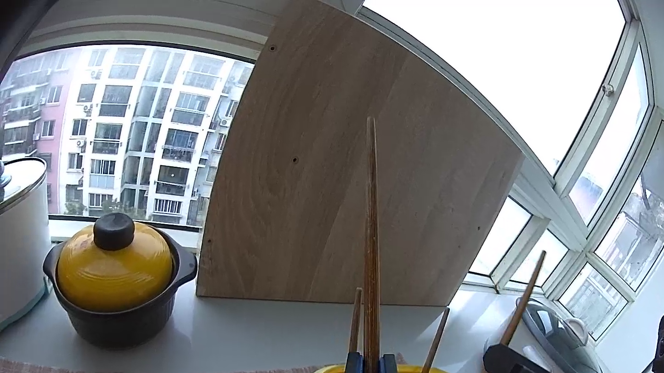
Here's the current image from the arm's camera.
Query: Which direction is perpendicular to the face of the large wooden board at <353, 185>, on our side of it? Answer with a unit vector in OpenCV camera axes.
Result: (0.39, 0.27, -0.88)
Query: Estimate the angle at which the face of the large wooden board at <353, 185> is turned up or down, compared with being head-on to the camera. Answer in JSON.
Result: {"direction": "down", "degrees": 18}
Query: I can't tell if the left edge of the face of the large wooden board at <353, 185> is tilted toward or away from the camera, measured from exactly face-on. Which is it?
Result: toward
